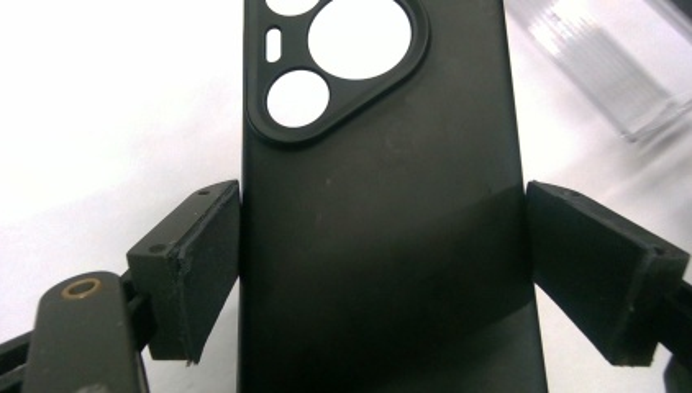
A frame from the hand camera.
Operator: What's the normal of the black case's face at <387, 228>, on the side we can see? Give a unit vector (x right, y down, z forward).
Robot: x=-0.06, y=-0.15, z=-0.99
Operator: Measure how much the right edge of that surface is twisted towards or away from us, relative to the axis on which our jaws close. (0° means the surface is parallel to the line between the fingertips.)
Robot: Towards by 3°.
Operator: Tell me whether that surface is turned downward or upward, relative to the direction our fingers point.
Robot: Up.
